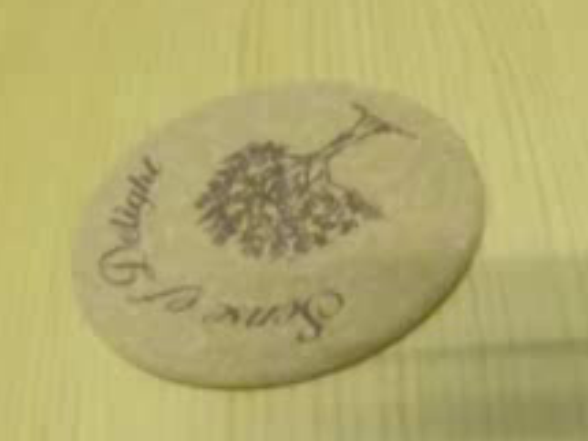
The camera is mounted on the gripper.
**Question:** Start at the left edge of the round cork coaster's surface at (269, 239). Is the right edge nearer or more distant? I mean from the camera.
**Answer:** Nearer

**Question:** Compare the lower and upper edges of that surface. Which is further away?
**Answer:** The upper edge

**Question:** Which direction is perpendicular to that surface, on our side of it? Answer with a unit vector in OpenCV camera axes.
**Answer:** (-0.21, -0.67, -0.71)

